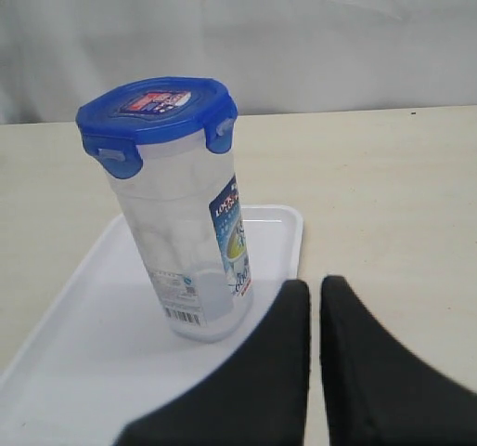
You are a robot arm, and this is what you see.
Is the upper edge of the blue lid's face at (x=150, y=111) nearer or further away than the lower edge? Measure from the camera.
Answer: Further away
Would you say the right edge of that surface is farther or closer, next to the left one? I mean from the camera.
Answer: Closer
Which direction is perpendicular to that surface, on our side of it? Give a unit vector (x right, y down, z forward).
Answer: x=-0.15, y=-0.80, z=-0.58
